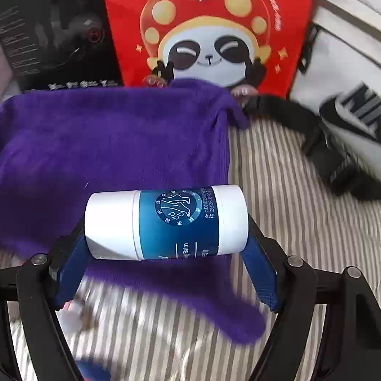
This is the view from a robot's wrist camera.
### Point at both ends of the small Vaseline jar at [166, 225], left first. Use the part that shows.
[85, 229] and [247, 215]

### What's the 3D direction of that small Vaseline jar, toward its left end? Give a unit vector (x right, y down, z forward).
[-0.99, 0.10, -0.07]

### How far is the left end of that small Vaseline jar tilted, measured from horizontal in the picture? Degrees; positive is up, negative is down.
-5

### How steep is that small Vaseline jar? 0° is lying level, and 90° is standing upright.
1 degree

